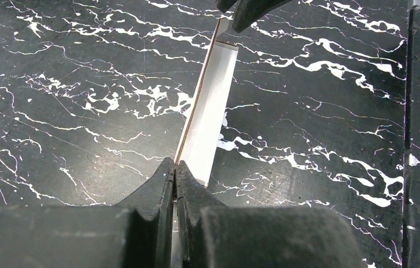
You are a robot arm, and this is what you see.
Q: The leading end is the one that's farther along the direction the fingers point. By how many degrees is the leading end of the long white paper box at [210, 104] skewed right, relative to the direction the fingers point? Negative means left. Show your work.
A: Ends: upper [232, 19]; lower [190, 182]
Axis, lower to upper (right, down, forward): (0.21, -0.88, 0.44)
Fingers: (-0.08, -0.76, 0.64)
Result: 16
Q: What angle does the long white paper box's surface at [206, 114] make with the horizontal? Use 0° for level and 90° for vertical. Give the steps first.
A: Normal (right, down, forward): (0.33, -0.36, -0.87)
Up: (0.10, -0.44, -0.89)
Result: 14 degrees
